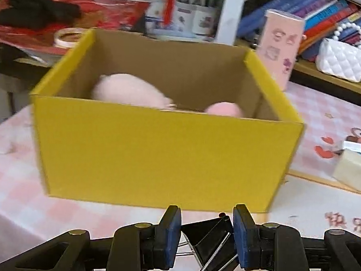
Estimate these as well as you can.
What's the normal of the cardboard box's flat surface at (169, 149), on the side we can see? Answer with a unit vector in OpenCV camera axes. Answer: x=0.03, y=0.57, z=-0.82
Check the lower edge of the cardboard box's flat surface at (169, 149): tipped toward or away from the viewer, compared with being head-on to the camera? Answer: Away.
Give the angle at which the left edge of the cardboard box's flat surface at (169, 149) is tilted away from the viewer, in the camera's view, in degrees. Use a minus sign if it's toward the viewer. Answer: 0
